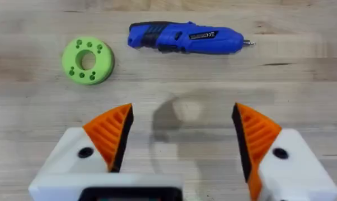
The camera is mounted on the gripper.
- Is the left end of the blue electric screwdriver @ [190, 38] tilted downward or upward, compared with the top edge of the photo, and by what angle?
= 4 degrees upward
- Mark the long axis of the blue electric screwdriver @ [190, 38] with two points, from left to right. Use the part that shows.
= [127, 33] and [255, 43]
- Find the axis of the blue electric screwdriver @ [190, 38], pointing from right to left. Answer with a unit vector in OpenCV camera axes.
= (-0.99, -0.09, 0.08)
